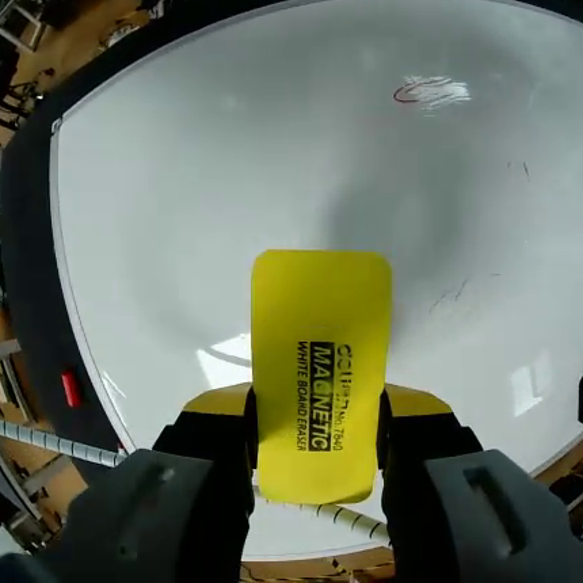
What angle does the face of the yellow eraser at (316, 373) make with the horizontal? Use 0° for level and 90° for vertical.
6 degrees

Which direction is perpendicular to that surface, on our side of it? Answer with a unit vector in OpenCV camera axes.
x=-0.06, y=-0.01, z=-1.00

